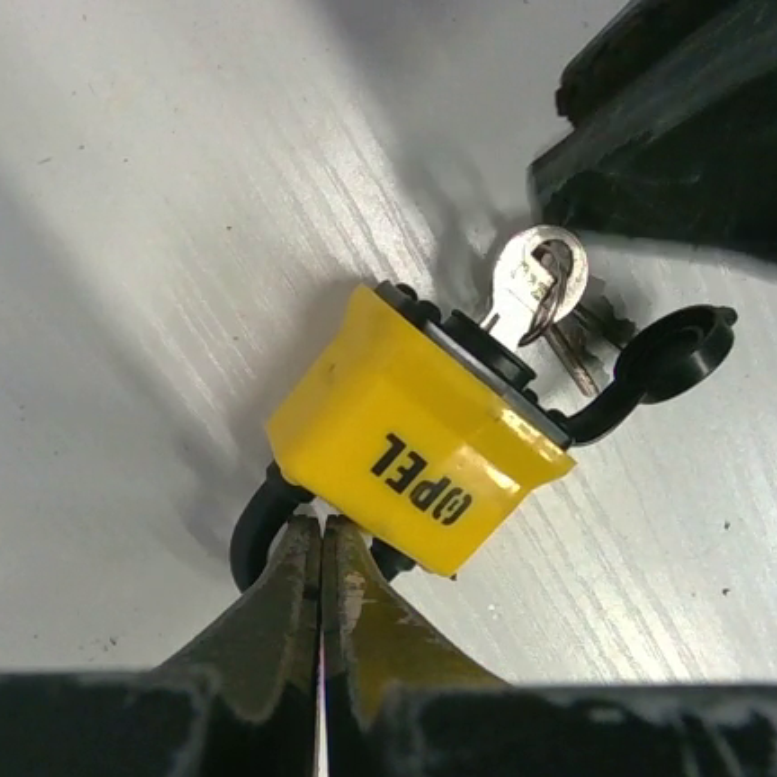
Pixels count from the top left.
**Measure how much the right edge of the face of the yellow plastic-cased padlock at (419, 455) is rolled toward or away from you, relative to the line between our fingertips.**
away from me by 5°

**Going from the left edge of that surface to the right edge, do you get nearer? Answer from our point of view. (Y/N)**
N

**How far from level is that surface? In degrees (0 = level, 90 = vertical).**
7°

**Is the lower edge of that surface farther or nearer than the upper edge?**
farther

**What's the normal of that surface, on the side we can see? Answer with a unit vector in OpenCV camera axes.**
x=0.16, y=0.27, z=-0.95

